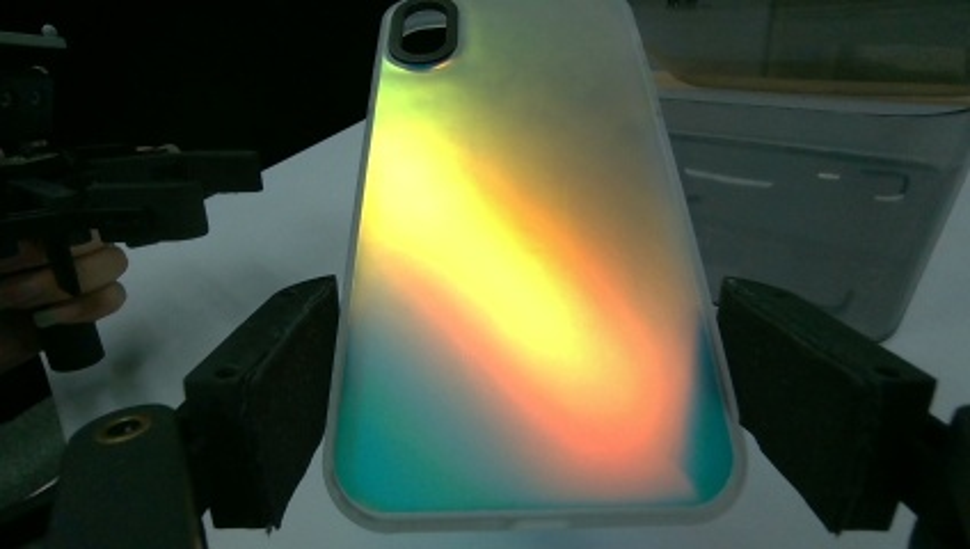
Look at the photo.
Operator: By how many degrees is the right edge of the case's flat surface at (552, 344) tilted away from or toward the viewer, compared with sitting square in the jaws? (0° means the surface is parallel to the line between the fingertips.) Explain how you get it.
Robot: Normal (right, down, forward): x=-0.09, y=-0.38, z=-0.92
Line between the fingertips: x=1.00, y=0.01, z=0.01
Result: 6° toward the viewer
